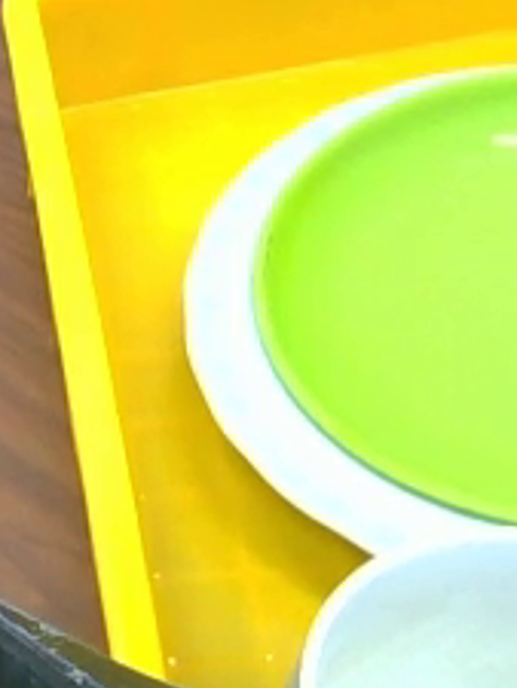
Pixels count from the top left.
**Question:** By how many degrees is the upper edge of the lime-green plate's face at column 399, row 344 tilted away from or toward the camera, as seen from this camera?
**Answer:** Away by 34 degrees

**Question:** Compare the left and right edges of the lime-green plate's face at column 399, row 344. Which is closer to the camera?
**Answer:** Left

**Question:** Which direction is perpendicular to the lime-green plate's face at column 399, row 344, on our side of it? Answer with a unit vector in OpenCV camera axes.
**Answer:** x=0.10, y=-0.55, z=-0.83

